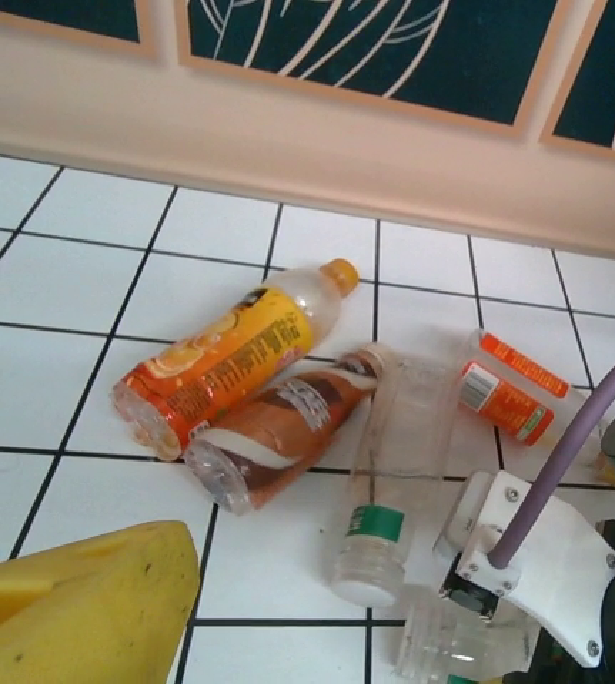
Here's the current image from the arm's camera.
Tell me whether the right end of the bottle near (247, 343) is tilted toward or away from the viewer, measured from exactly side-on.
Away
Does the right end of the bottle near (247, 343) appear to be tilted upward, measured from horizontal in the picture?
Yes
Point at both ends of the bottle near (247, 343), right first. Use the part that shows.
(351, 264) and (129, 432)
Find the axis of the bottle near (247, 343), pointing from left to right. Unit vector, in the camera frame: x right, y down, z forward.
x=0.62, y=-0.54, z=0.57
